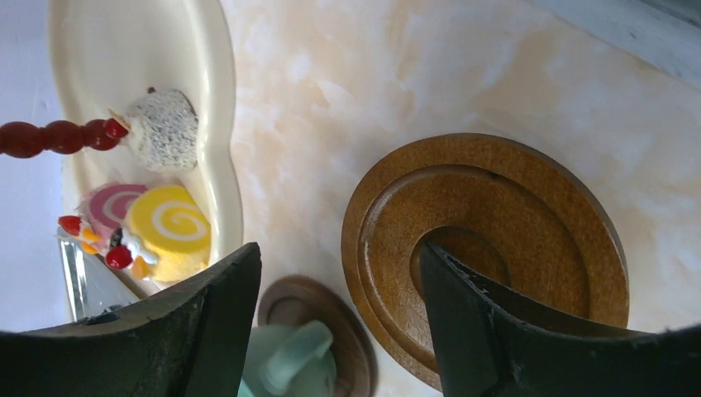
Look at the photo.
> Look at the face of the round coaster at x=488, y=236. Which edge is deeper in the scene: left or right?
Left.
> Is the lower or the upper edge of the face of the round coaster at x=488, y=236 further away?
Lower.
